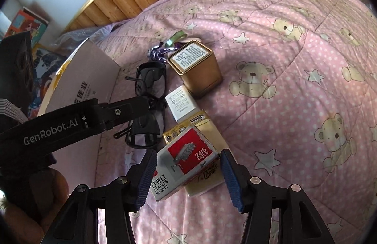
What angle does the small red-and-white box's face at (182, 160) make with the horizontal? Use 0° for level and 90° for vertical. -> 5 degrees
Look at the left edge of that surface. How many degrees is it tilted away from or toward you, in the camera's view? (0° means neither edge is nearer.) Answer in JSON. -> {"direction": "away", "degrees": 23}
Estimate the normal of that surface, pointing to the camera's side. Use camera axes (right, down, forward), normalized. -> [-0.35, -0.30, -0.89]
